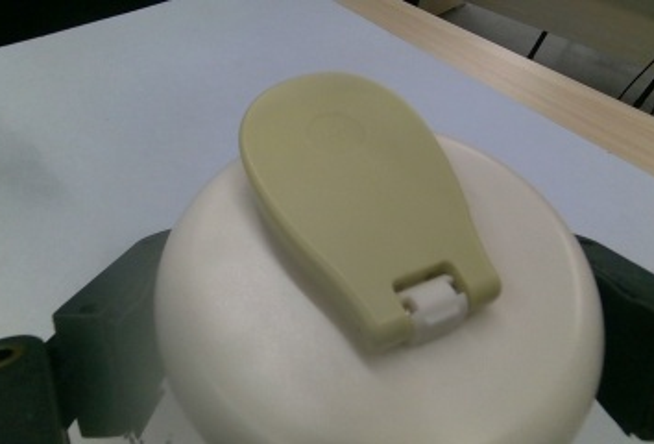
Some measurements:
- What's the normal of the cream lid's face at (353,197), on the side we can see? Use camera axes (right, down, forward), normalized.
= [0.09, -0.49, -0.87]
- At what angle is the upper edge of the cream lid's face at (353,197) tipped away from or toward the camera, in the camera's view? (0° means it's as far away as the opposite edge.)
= 33° away from the camera.
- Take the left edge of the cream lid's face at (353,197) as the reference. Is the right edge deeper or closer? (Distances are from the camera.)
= Deeper.
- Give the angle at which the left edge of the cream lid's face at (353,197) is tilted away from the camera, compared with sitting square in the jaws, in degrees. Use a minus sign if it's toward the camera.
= -4
